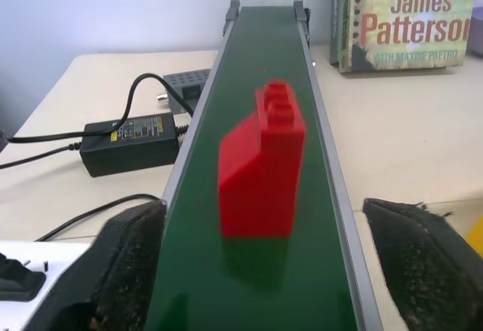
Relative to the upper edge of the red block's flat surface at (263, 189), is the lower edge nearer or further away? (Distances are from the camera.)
further away

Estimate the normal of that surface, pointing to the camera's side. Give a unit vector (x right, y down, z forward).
(0.04, 0.58, -0.82)

